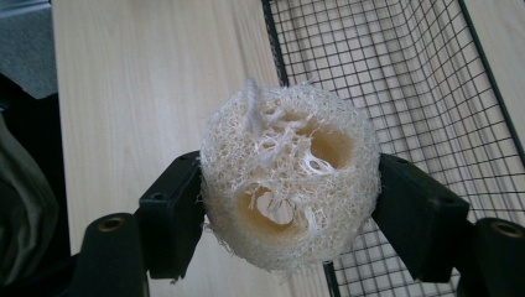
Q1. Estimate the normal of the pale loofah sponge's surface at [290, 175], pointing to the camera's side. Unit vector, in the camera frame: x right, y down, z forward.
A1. [0.01, 0.01, -1.00]

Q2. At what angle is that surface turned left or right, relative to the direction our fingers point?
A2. 0 deg

